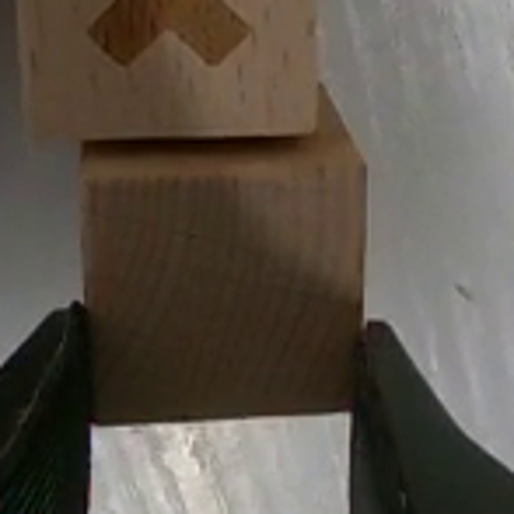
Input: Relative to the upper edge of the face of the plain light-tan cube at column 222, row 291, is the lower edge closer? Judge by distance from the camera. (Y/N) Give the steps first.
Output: Normal (right, down, forward): x=0.10, y=0.35, z=-0.93
Result: N
